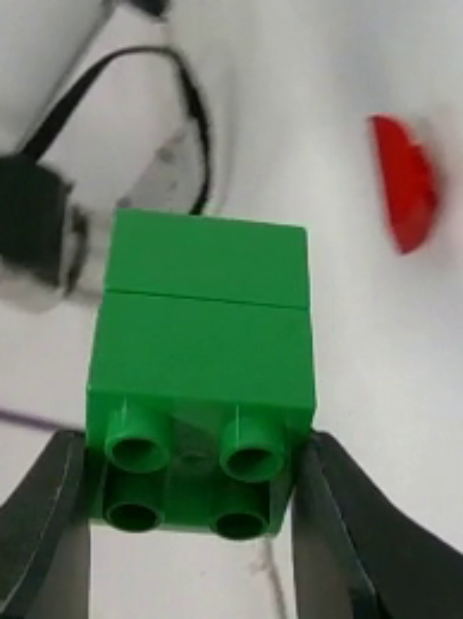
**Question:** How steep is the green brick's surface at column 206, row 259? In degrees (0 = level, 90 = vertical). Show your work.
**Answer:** Normal (right, down, forward): (0.11, -0.70, -0.71)
Up: (-0.81, -0.21, -0.55)
Result: 64°

